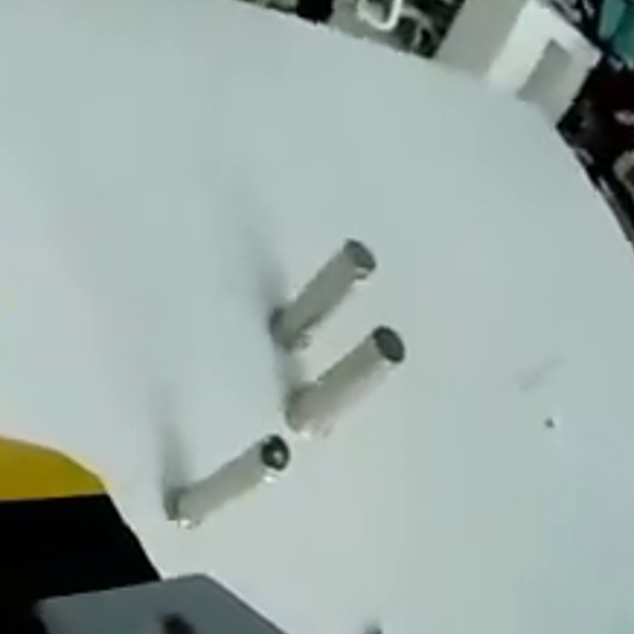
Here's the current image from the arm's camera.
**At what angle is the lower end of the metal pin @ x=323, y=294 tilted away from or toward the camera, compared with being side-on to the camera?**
Away from the camera by 35 deg

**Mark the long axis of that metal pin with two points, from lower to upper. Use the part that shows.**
x=277, y=338 and x=366, y=247

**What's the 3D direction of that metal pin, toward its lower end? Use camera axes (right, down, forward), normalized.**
x=-0.61, y=0.53, z=0.59

